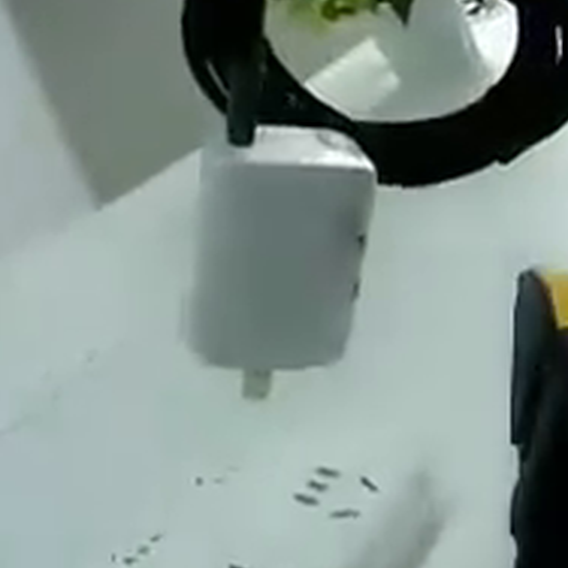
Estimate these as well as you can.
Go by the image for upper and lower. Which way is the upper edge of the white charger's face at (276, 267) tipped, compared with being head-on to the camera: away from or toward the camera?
Toward the camera

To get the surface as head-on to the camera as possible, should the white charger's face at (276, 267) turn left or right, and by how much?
Turn it 1 degree left

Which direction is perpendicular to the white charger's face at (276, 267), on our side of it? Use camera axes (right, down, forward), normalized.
(0.02, 0.41, -0.91)

